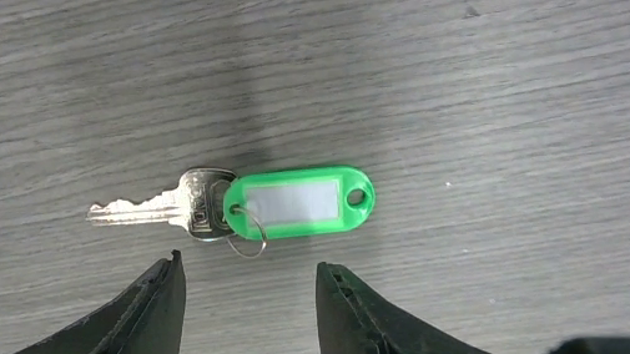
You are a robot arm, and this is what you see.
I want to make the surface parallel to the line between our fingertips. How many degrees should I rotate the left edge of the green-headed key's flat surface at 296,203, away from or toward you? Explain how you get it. Normal (right, down, forward): (0.04, 0.28, -0.96)
Line between the fingertips: (0.99, 0.00, 0.12)
Result: turn it 4 degrees toward me
